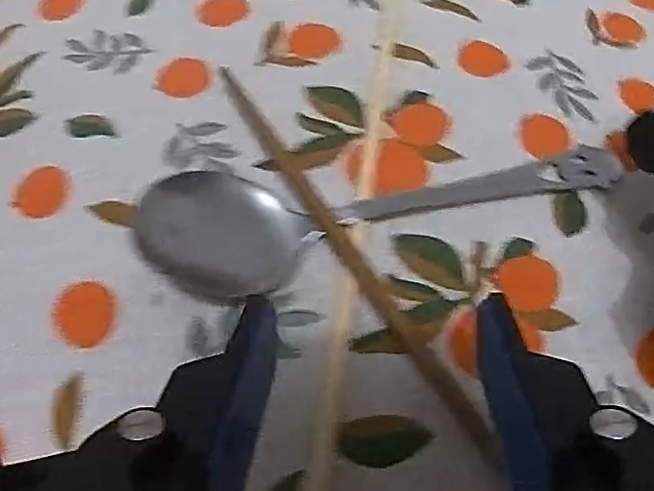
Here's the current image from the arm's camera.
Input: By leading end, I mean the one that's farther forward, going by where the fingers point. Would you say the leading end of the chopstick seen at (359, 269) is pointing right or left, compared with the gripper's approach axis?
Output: left
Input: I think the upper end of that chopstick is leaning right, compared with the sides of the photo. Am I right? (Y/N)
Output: N
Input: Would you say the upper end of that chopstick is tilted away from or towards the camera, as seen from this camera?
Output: away
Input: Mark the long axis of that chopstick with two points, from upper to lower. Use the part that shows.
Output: (221, 67) and (503, 464)
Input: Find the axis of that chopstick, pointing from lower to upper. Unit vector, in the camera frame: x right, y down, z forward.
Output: [-0.52, -0.75, 0.40]
